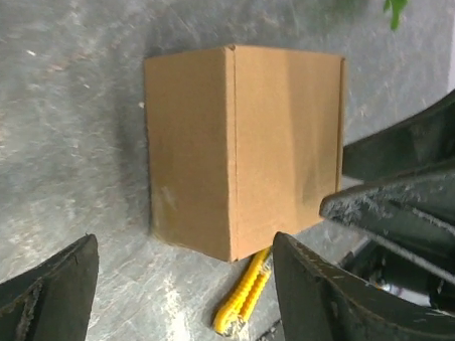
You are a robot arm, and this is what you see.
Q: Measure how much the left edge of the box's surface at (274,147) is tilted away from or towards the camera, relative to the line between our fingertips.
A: 42 degrees towards
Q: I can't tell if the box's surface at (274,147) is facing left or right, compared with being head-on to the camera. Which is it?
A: right
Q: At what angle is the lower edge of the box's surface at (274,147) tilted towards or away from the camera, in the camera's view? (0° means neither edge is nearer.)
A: 7 degrees away
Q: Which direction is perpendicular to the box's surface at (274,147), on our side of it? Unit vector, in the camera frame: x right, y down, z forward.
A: x=0.74, y=0.11, z=-0.67
